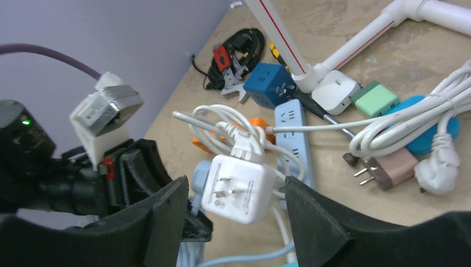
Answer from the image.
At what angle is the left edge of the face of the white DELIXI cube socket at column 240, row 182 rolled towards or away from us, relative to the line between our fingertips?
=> 16° away
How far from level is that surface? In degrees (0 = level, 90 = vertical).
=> 31°
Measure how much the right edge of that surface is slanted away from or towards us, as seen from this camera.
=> 15° towards
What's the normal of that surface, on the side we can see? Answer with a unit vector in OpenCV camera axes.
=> (-0.29, -0.16, -0.94)
